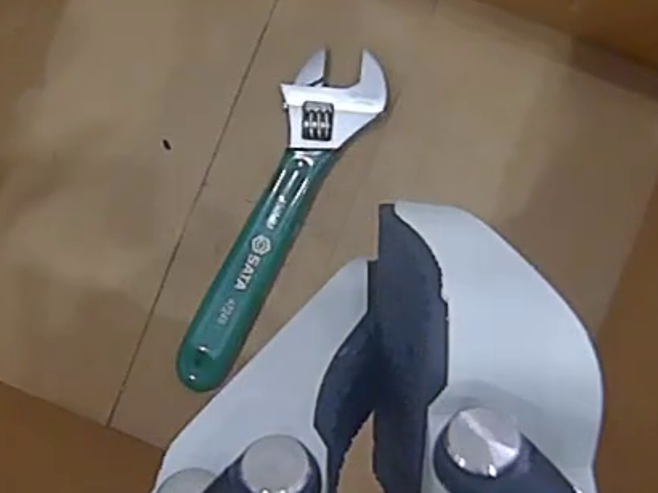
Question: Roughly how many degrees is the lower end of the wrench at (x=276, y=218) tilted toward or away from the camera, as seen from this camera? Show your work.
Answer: Ends: lower (x=193, y=391); upper (x=358, y=46)
Axis, upper to lower (right, down, forward): x=-0.43, y=0.90, z=0.03
Result: away from the camera by 1°

